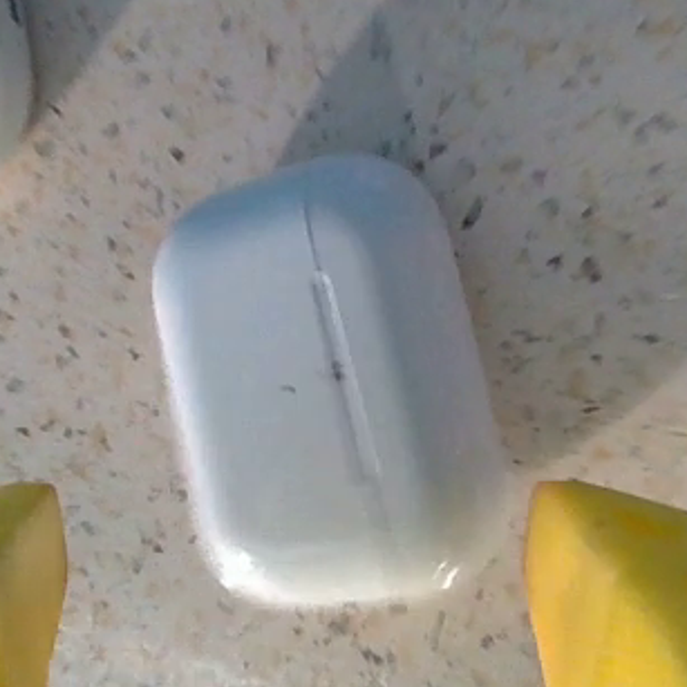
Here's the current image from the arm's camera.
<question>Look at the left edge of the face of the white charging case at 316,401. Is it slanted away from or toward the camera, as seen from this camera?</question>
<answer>away from the camera</answer>
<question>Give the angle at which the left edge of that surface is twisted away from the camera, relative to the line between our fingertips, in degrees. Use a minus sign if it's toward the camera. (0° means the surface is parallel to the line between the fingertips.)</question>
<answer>20</answer>
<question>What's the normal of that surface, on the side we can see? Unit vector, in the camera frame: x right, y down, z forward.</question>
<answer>[-0.29, 0.10, -0.95]</answer>
